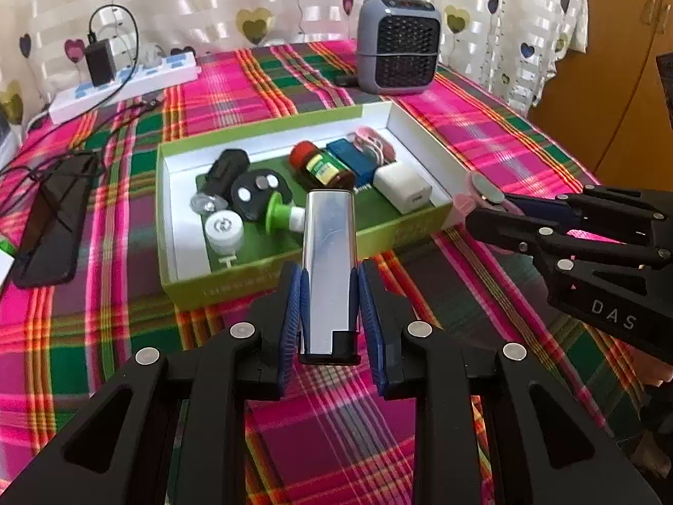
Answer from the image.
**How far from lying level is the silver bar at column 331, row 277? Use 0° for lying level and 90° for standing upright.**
8°.

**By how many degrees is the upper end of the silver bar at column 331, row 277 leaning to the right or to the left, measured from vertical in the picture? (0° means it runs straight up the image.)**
1° to the right.

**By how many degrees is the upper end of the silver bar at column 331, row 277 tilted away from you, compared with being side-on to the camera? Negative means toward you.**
24

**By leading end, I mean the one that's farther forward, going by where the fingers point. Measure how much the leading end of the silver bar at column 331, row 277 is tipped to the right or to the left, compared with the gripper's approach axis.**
2° to the right.

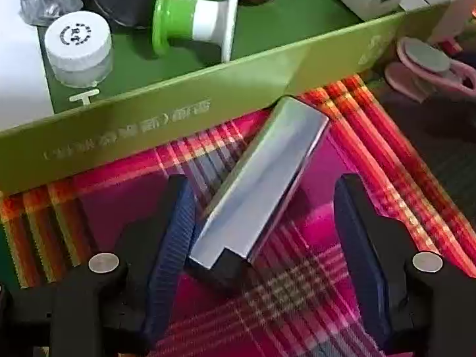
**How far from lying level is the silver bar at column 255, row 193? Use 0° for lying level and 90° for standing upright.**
1°.

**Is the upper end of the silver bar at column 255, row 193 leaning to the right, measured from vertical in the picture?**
Yes.

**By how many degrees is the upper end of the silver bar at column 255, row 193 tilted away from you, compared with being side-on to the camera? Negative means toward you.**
27

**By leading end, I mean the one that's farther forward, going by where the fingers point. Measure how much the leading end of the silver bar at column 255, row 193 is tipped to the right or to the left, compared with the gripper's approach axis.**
31° to the right.

